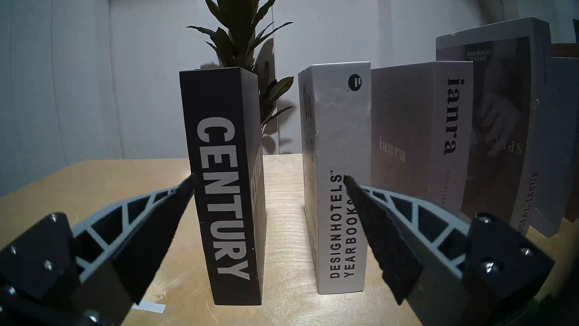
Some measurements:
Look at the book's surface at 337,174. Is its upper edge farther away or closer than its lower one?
Closer

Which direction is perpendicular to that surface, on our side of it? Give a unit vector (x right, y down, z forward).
(0.04, 0.33, -0.94)

